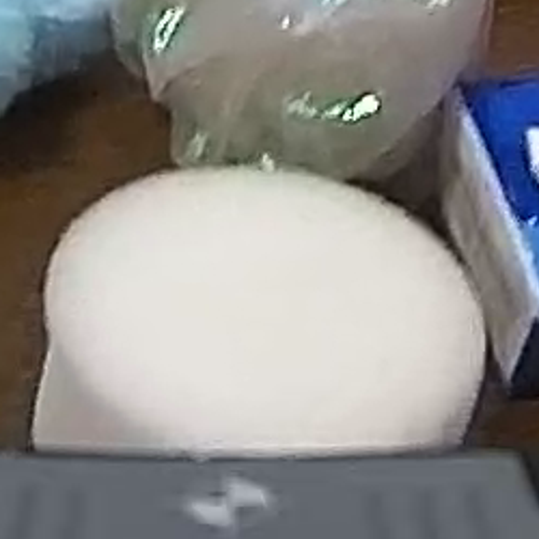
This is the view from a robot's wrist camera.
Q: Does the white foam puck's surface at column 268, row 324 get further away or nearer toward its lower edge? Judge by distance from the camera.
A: nearer
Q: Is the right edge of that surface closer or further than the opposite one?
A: further
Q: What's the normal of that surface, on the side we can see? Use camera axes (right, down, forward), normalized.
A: [0.16, -0.69, -0.71]
